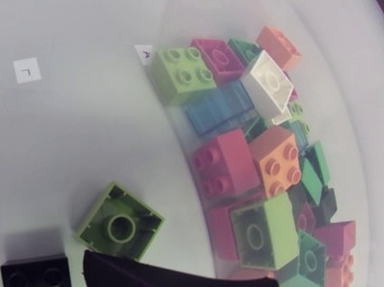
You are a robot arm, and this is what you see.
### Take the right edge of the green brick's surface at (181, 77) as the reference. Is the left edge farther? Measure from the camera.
yep

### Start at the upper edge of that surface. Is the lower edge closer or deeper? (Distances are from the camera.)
deeper

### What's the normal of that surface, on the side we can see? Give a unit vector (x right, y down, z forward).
x=-0.81, y=0.23, z=-0.54

